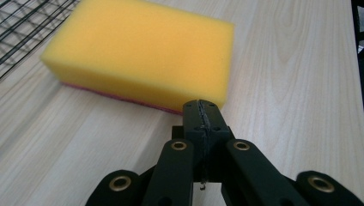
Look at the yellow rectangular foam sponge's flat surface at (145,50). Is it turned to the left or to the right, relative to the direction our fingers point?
to the right
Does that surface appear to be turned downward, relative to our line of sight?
no
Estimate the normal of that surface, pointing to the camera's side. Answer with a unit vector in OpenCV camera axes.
[0.15, -0.43, -0.89]
